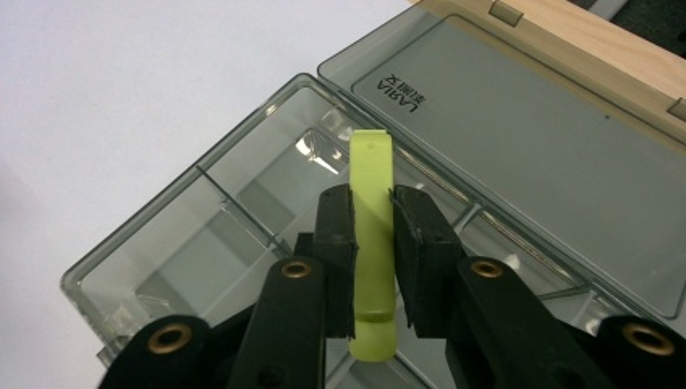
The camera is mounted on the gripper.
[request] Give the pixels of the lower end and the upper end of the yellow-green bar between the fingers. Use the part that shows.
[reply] (377, 360) and (370, 129)
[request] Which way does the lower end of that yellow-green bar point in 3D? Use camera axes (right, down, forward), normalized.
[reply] x=0.01, y=0.96, z=-0.26
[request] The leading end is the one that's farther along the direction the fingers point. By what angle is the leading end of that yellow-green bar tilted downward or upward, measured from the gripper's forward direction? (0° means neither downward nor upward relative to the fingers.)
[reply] Up by 57 degrees.
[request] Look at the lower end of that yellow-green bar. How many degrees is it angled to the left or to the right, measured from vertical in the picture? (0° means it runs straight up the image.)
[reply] Right by 2 degrees.
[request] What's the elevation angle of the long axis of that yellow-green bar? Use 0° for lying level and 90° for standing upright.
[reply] 7 degrees.
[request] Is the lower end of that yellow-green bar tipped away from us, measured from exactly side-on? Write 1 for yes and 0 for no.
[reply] 0
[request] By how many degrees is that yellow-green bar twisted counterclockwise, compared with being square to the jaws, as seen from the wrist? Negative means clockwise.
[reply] 1
